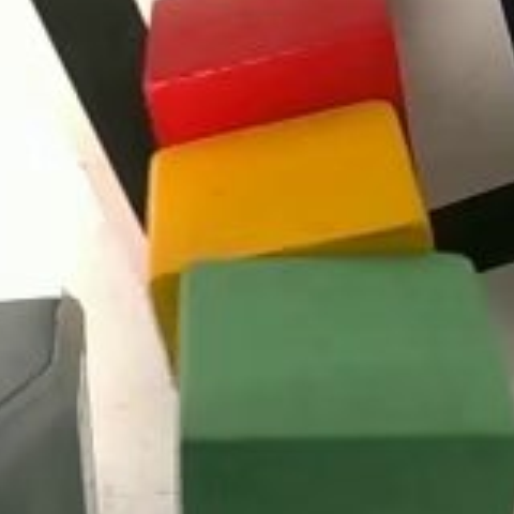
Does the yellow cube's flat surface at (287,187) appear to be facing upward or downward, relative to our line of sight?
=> Upward
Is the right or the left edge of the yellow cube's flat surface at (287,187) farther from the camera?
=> The left edge
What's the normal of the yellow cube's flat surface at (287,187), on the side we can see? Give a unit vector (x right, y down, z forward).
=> (-0.20, -0.86, -0.46)
